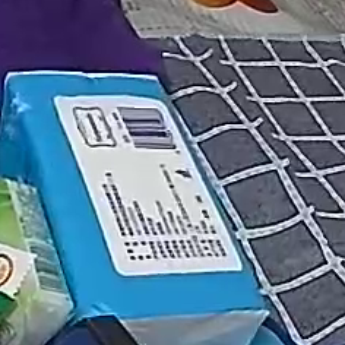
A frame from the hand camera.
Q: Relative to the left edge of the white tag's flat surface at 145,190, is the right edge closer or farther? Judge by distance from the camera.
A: Farther
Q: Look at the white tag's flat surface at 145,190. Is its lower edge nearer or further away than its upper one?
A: Nearer
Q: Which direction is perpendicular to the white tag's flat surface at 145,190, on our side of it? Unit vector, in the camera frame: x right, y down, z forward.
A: x=0.34, y=-0.72, z=-0.60
